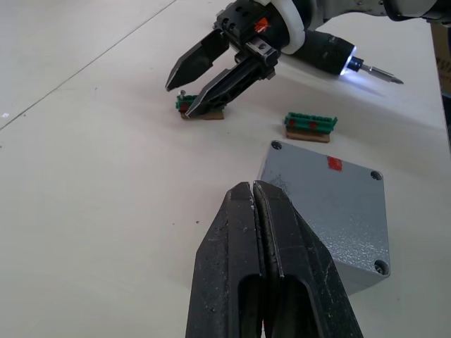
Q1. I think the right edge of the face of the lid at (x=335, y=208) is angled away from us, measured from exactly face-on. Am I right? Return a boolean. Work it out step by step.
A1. Normal (right, down, forward): x=0.12, y=-0.60, z=-0.79
Result: true

